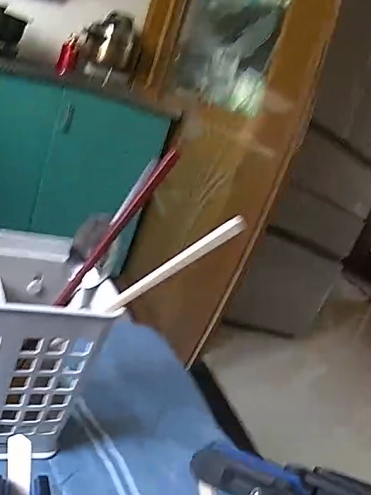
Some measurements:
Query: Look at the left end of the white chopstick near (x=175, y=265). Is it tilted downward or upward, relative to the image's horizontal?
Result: down
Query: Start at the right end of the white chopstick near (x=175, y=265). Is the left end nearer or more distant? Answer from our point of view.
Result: more distant
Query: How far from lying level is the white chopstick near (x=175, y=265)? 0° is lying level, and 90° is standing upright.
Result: 59 degrees
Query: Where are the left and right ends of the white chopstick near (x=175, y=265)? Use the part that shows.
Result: (x=105, y=311) and (x=245, y=220)
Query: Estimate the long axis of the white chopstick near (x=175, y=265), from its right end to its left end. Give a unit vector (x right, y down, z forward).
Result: [-0.78, 0.52, 0.34]
